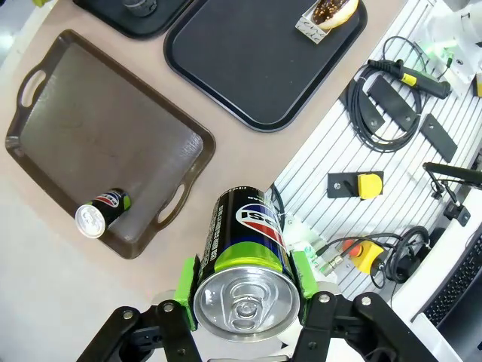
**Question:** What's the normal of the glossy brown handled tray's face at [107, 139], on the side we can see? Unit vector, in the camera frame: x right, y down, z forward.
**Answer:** (0.04, 0.18, -0.98)

